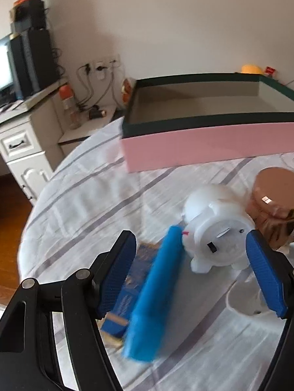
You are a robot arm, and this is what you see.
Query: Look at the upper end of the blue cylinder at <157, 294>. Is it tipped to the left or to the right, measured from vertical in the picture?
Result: To the right.
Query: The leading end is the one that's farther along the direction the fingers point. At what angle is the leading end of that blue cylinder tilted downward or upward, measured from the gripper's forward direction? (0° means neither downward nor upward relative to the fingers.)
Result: 23° upward.
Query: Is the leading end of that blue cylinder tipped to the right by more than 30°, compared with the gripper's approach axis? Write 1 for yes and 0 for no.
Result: 0
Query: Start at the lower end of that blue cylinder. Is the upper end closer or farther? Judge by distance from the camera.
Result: Farther.
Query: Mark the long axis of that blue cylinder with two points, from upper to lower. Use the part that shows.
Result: <178, 226> and <136, 360>
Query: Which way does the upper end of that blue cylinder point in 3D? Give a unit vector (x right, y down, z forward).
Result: x=0.35, y=-0.66, z=0.66
